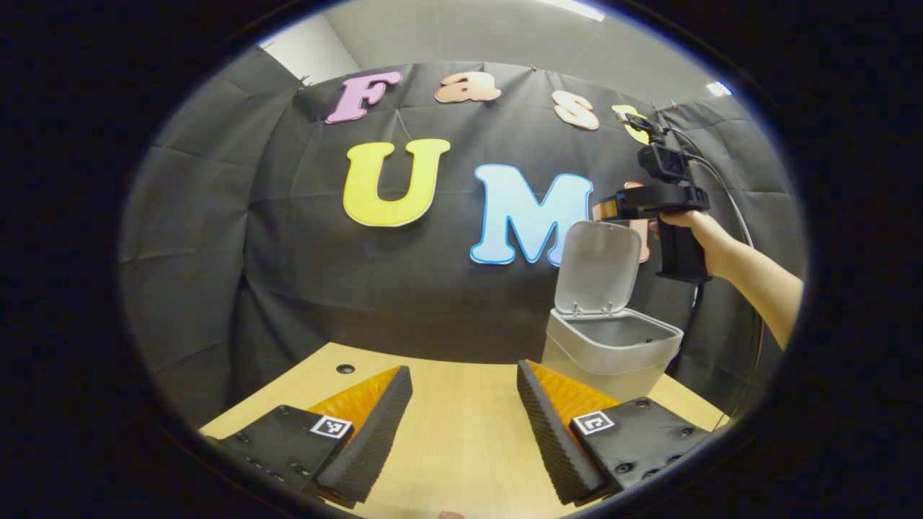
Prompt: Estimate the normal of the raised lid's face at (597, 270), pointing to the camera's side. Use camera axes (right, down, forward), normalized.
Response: x=0.03, y=0.13, z=-0.99

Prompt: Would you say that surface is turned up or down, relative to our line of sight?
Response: Down

